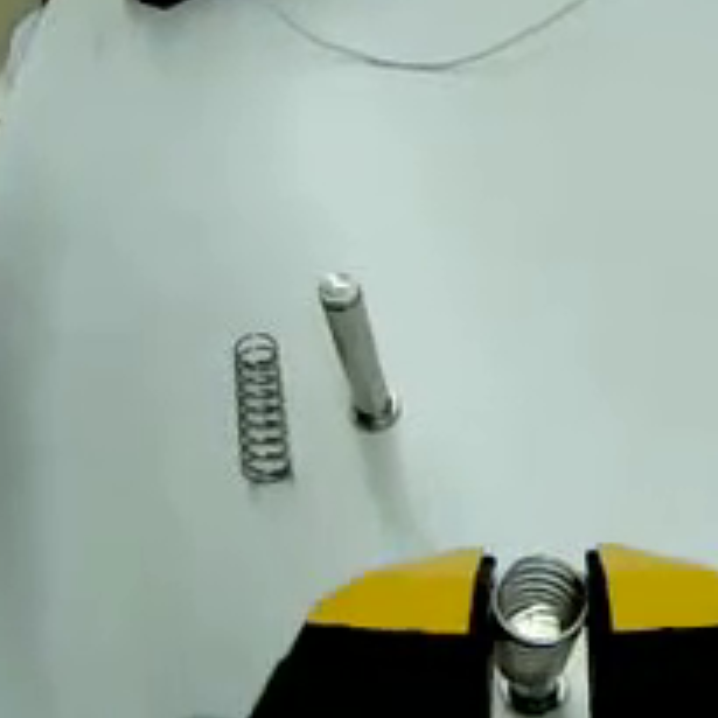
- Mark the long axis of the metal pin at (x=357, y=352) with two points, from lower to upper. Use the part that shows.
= (x=381, y=429) and (x=334, y=273)
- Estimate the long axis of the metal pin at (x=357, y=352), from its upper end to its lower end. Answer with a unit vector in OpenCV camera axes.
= (0.18, 0.61, 0.77)
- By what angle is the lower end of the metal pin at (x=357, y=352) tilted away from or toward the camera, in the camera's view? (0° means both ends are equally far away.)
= away by 50 deg
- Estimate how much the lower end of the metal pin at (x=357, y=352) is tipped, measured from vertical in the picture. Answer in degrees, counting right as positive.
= 17
